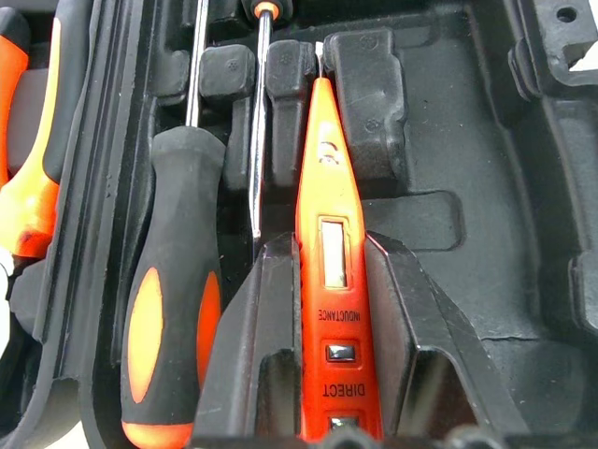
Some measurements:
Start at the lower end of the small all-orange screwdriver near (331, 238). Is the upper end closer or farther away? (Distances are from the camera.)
Farther away.

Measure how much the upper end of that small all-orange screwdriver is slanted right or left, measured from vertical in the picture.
3 degrees left.

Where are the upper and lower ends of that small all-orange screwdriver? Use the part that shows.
(320, 43) and (343, 441)

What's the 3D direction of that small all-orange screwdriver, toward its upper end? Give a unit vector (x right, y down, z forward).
(-0.01, -0.87, 0.49)

